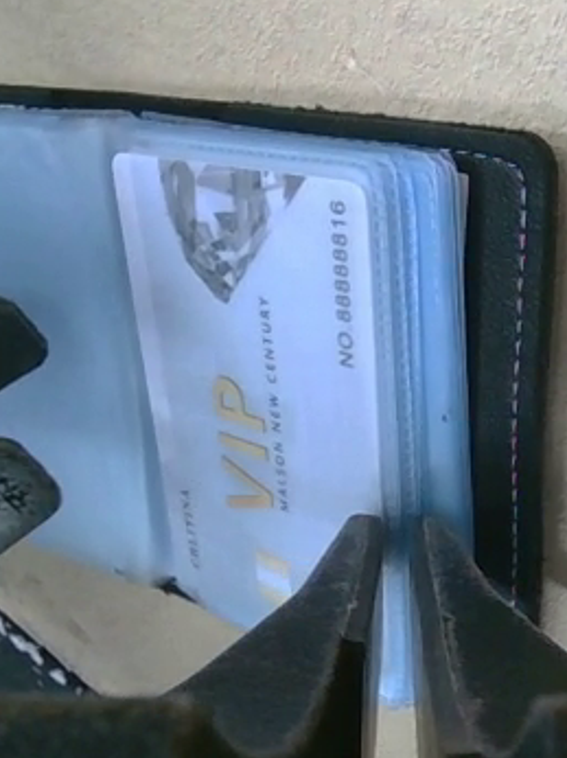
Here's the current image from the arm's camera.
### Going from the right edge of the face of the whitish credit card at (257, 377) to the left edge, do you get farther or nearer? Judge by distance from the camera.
Farther.

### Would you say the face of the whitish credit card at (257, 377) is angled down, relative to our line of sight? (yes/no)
Yes.

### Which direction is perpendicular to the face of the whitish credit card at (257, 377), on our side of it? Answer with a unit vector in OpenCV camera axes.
x=-0.67, y=0.33, z=-0.66

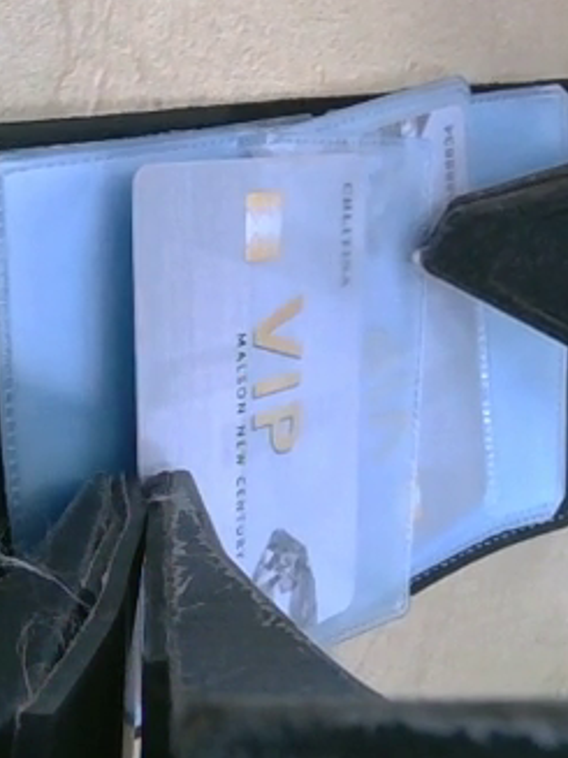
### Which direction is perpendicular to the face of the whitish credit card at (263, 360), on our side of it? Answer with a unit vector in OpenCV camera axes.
x=0.74, y=0.18, z=-0.65

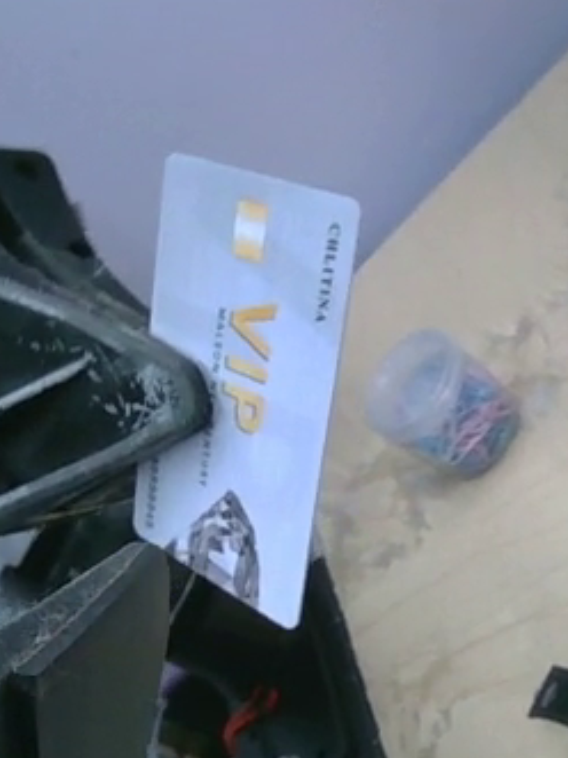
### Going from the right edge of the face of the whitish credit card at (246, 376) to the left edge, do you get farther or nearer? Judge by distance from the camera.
Farther.

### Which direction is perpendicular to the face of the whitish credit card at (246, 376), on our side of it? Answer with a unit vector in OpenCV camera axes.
x=-0.71, y=0.10, z=-0.70

